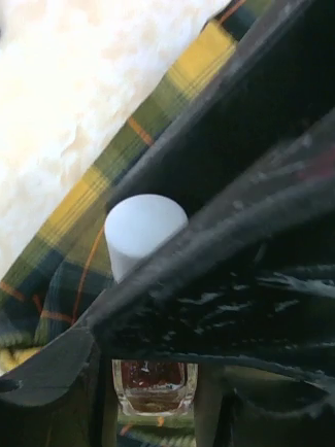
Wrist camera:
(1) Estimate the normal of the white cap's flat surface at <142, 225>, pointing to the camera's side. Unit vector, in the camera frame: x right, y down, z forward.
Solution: [0.07, -0.54, -0.84]
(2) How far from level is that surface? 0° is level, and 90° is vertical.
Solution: 22 degrees
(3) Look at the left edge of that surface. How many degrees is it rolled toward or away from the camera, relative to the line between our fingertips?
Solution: Toward by 3 degrees
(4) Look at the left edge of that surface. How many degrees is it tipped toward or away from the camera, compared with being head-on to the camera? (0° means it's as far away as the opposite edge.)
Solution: Toward by 2 degrees
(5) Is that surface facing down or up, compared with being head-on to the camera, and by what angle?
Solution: Up by 33 degrees
